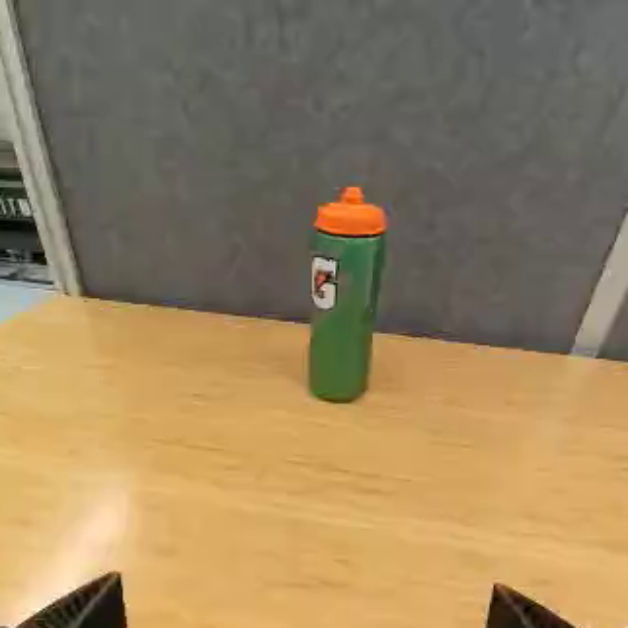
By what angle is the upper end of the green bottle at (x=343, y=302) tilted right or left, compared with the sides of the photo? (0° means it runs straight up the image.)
Right by 4°.
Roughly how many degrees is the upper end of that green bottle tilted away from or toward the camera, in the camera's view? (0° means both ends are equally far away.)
Toward by 20°.
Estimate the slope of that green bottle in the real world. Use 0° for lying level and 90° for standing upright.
89°.
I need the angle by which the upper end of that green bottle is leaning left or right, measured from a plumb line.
Left by 1°.
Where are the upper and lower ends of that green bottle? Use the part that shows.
(x=351, y=187) and (x=336, y=401)
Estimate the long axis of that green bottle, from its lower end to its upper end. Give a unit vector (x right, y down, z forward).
[0.03, -0.94, -0.35]
